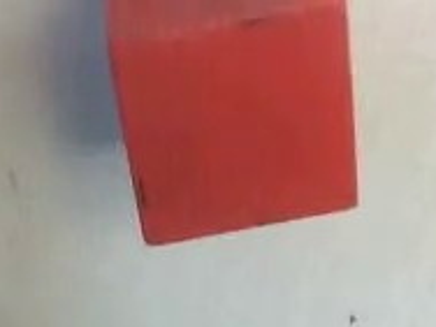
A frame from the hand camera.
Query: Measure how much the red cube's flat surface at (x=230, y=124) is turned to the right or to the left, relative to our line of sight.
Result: 6° to the right
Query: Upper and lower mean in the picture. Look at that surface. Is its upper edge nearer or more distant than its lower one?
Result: nearer
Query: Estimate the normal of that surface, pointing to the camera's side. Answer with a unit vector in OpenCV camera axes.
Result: x=0.08, y=0.48, z=-0.87
